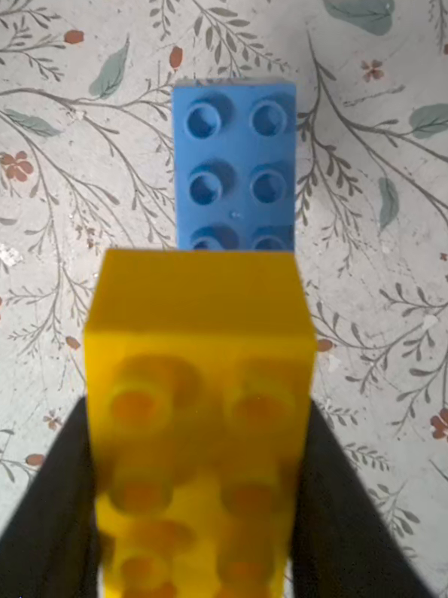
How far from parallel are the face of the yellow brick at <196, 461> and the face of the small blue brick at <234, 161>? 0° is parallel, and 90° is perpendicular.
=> 0°
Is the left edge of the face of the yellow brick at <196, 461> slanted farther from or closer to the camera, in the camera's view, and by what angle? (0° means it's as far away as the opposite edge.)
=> 2° closer to the camera
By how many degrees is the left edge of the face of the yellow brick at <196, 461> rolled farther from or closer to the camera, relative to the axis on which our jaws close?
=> 2° closer to the camera
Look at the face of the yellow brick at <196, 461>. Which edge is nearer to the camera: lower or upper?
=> The upper edge
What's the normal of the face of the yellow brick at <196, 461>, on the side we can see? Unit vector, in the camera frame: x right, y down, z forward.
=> (0.07, 0.46, -0.89)
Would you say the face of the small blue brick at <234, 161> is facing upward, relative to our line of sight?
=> No
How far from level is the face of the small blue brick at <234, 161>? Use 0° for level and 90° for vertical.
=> 3°
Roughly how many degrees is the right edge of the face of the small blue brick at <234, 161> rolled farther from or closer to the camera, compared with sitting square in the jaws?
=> 2° farther from the camera
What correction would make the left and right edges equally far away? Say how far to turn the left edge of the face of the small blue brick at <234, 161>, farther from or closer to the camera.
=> Turn it 6° farther from the camera
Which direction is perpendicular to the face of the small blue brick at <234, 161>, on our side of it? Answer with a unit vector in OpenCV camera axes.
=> (0.07, 0.45, -0.89)
